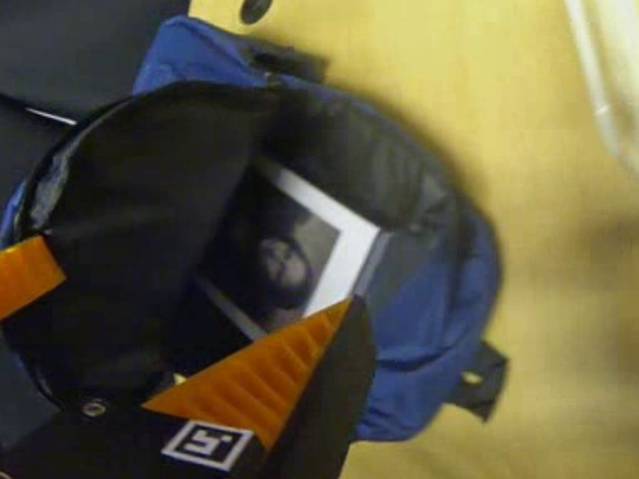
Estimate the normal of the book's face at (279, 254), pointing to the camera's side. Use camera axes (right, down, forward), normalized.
[-0.64, 0.04, -0.77]

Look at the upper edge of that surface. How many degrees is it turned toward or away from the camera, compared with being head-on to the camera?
4° toward

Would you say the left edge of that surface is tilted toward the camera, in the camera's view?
no

